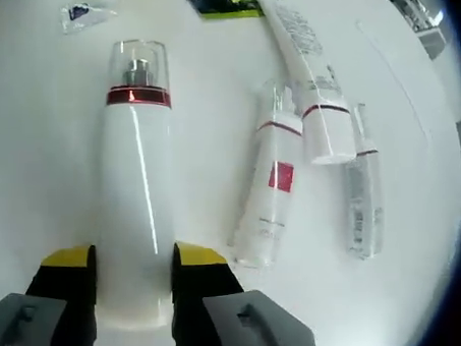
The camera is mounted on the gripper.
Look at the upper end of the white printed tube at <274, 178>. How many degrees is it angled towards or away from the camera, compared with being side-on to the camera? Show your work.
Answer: Ends: upper <281, 87>; lower <250, 267>
Axis, lower to upper (right, down, forward): (0.21, -0.95, 0.23)
Result: 16 deg away.
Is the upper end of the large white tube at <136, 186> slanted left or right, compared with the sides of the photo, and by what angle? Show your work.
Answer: Ends: upper <139, 41>; lower <132, 329>
Result: 1 deg right.
